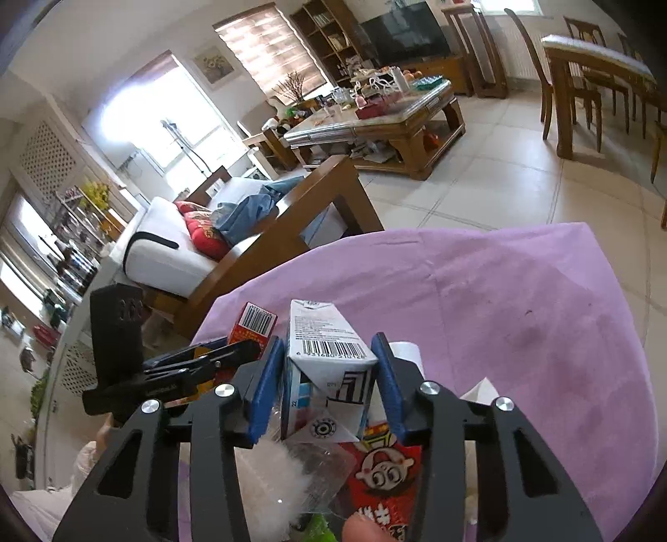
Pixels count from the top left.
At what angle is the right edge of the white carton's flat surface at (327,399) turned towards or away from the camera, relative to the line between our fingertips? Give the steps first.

Normal (right, down, forward): (0.15, 0.04, -0.99)
Line between the fingertips: (1.00, 0.00, 0.02)
Result: 8° away from the camera.

